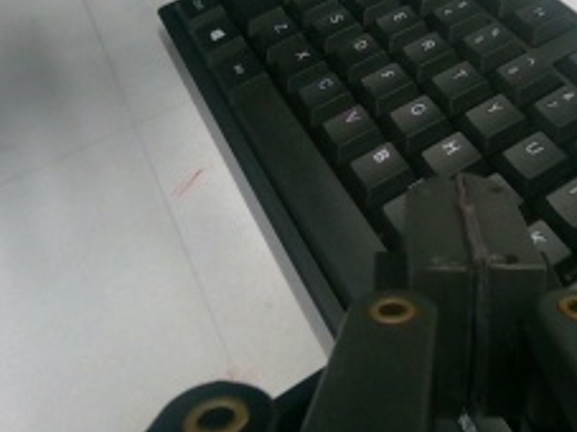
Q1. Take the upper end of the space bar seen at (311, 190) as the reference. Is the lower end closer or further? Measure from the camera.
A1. Closer.

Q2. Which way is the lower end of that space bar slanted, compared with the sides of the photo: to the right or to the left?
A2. To the right.

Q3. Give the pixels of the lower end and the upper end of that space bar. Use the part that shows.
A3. (373, 290) and (246, 86)

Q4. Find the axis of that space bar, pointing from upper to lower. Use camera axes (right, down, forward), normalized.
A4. [0.39, 0.70, -0.60]

